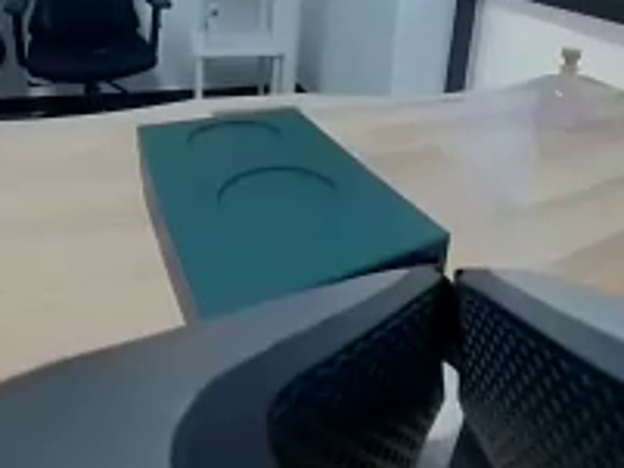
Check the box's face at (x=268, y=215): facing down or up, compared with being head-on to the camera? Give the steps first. Normal (right, down, forward): (-0.01, -0.82, -0.58)
Result: up
